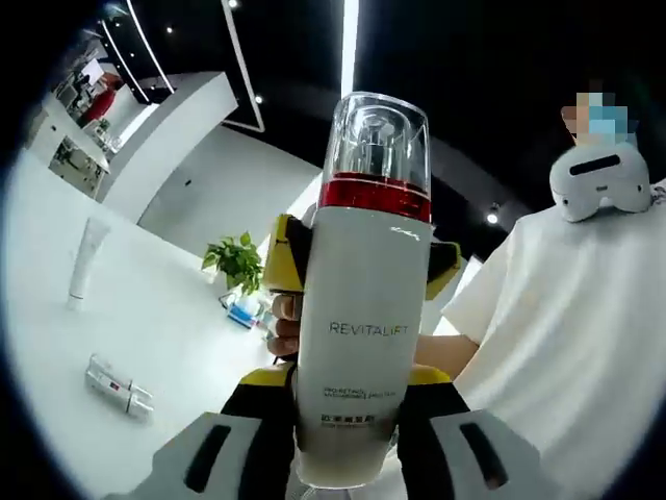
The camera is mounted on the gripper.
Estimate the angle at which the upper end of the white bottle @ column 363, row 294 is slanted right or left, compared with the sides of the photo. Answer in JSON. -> {"direction": "right", "degrees": 6}
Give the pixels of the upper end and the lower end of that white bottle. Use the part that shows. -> column 378, row 94 and column 334, row 489
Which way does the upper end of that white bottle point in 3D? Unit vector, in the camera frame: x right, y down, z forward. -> x=0.10, y=-0.99, z=0.03
